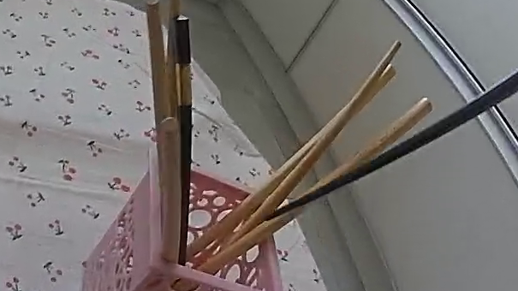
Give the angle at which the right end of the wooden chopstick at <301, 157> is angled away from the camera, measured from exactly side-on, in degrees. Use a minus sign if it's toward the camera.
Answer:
7
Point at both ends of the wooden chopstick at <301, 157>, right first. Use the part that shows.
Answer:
<404, 49> and <188, 258>
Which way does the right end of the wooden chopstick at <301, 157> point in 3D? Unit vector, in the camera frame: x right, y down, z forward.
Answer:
x=0.74, y=-0.67, z=0.06
